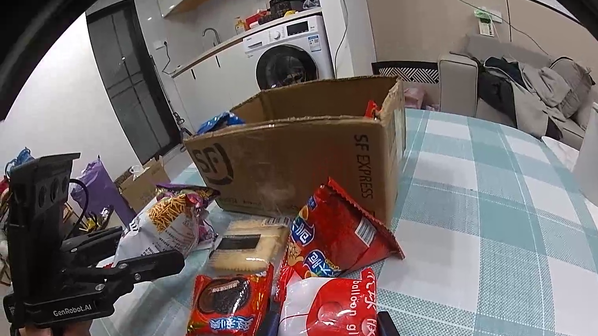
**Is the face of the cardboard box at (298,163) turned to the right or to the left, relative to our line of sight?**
to the left

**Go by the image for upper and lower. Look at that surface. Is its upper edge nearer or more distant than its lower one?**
nearer

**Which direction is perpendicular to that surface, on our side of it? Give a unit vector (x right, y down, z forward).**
(-0.46, 0.53, -0.71)

